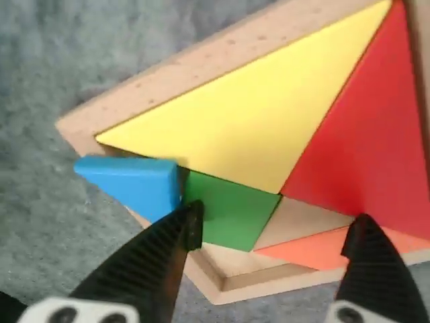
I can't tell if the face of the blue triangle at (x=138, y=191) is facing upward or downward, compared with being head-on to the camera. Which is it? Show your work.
Normal (right, down, forward): (-0.09, 0.76, -0.64)
Result: down
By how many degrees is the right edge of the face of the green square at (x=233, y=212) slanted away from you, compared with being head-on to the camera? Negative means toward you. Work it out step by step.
Normal (right, down, forward): (-0.08, 0.62, -0.78)
Result: -3
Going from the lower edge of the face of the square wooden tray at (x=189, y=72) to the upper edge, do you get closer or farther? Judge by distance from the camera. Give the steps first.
Normal (right, down, forward): (-0.06, 0.62, -0.79)
Result: closer
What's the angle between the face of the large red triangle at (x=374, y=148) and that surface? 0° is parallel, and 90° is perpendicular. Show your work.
Normal (right, down, forward): (-0.05, 0.63, -0.77)
Other normal: (-0.06, 0.62, -0.79)
Result: 1 degree
